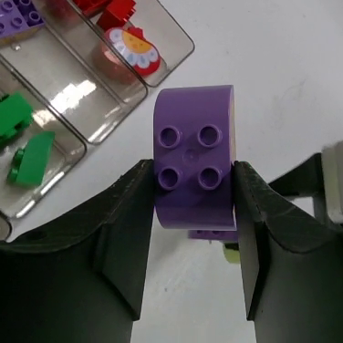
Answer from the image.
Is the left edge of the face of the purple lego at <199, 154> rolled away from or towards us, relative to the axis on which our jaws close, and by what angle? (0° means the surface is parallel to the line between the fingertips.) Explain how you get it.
Normal (right, down, forward): x=-0.23, y=0.02, z=-0.97
Line between the fingertips: x=0.99, y=0.00, z=-0.10
Result: 8° away

